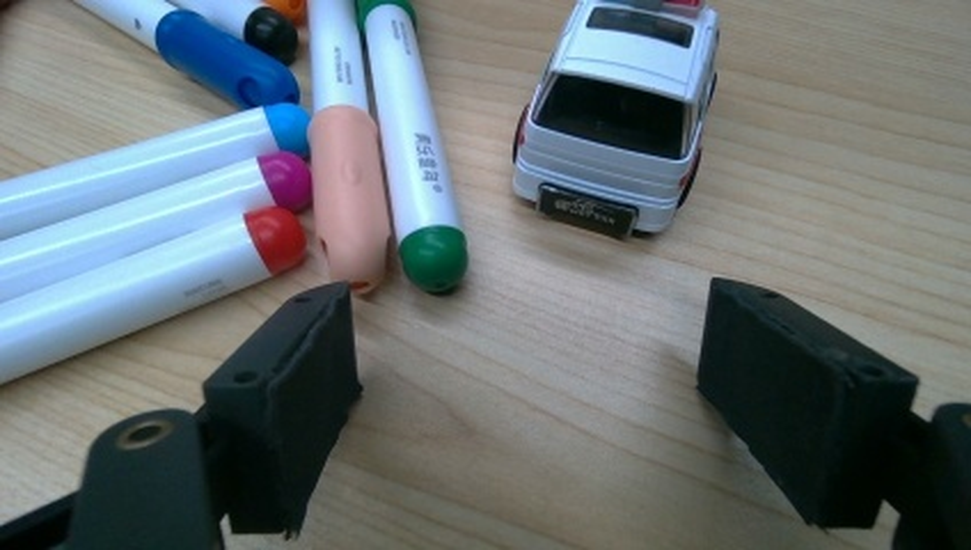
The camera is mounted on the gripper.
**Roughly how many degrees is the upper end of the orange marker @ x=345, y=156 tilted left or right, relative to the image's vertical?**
Left by 5 deg

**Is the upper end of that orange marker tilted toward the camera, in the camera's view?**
Nope

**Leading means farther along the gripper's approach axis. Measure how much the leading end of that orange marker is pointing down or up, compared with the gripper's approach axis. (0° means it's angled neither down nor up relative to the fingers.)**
Up by 44 deg

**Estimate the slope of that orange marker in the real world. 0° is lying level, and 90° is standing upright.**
1 deg

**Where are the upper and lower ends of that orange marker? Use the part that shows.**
x=331, y=0 and x=357, y=292

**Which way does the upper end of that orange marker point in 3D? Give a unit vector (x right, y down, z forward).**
[-0.20, -0.87, 0.46]

